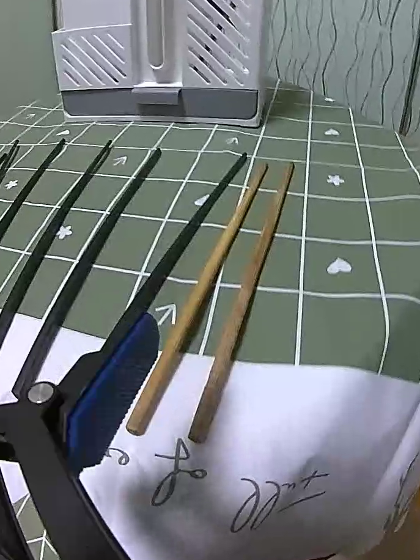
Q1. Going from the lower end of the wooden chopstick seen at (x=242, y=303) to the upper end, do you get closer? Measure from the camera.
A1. No

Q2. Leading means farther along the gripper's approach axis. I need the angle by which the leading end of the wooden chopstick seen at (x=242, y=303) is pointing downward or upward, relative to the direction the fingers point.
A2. Up by 21 degrees

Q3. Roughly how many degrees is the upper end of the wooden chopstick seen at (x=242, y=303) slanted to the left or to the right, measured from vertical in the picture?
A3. Right by 19 degrees

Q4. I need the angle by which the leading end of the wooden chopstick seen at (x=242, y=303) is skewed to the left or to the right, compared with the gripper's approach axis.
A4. Right by 9 degrees

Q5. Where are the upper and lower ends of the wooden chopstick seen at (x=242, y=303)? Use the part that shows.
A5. (x=293, y=163) and (x=196, y=442)

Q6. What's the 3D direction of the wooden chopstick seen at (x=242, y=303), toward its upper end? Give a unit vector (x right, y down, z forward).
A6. (0.33, -0.71, 0.63)

